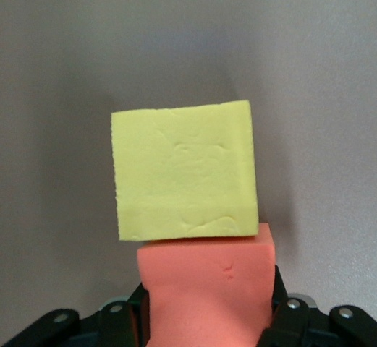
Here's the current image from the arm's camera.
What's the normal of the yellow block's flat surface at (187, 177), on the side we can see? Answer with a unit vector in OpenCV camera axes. x=-0.22, y=-0.02, z=-0.98
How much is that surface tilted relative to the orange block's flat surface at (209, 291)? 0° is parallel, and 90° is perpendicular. 4°
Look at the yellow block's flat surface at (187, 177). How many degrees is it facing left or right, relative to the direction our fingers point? 4° left
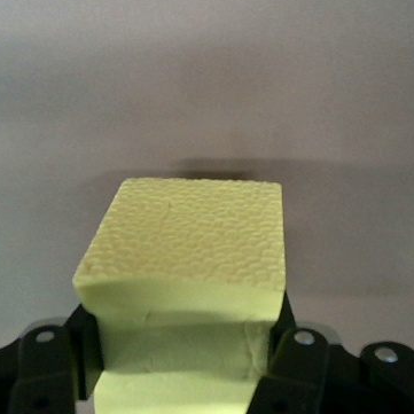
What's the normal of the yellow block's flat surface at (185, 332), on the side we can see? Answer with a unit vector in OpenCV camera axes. x=-0.09, y=0.51, z=-0.86
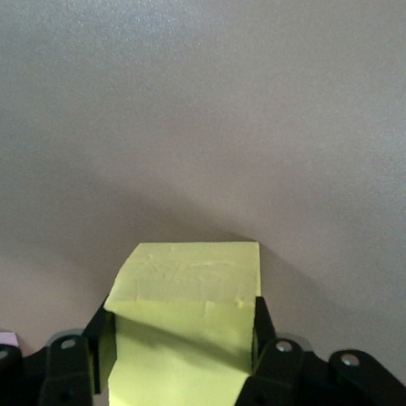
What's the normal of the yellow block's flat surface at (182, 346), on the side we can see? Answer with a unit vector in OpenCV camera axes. x=-0.11, y=0.21, z=-0.97
